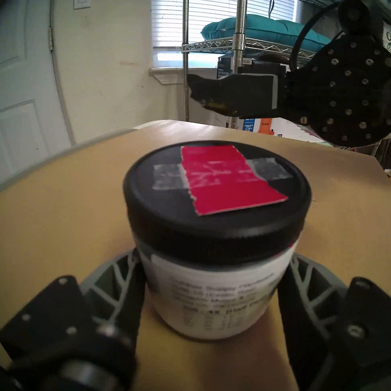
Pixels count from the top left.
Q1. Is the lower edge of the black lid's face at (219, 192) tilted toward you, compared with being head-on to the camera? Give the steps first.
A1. Normal (right, down, forward): x=0.01, y=-0.77, z=-0.64
Result: Yes.

